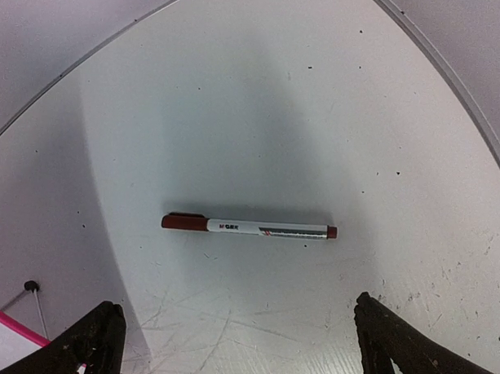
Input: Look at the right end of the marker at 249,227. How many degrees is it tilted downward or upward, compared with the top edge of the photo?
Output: 5 degrees down
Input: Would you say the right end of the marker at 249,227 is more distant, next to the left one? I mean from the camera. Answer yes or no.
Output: no
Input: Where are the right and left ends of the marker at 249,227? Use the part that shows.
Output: 337,233 and 162,219
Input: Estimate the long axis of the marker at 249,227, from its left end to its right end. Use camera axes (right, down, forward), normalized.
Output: (0.98, 0.05, -0.20)
